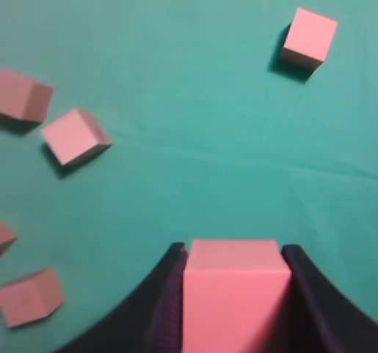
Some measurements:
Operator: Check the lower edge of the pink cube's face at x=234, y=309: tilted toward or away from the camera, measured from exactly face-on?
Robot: Away
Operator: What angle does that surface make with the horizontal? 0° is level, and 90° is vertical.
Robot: 7 degrees
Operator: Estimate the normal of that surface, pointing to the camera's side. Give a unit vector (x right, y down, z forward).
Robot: [-0.07, 0.17, -0.98]
